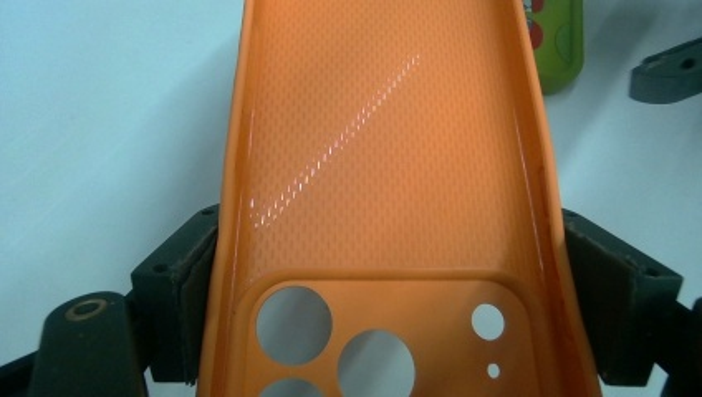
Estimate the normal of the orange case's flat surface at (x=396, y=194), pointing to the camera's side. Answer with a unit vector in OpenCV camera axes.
(0.01, -0.33, -0.94)
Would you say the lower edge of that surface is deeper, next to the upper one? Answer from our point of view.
No.
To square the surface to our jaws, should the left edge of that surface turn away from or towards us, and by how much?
Turn it 1 degree away from us.
